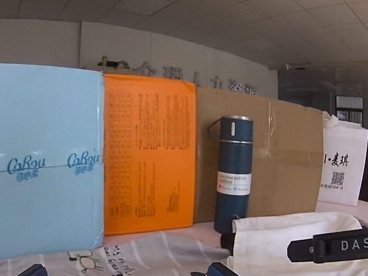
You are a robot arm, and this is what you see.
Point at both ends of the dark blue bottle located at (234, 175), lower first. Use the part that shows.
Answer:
(225, 234) and (239, 116)
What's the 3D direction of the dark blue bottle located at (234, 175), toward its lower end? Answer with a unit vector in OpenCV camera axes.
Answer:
[-0.09, 1.00, 0.03]
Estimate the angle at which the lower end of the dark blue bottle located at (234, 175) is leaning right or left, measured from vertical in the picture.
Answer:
7 degrees left
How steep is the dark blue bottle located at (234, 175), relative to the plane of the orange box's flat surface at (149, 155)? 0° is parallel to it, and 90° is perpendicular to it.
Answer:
4 degrees
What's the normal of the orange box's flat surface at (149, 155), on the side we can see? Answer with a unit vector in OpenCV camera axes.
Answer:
[0.47, 0.00, -0.88]
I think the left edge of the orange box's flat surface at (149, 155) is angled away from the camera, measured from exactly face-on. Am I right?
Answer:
No
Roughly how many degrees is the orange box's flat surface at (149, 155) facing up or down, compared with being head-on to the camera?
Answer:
3 degrees down
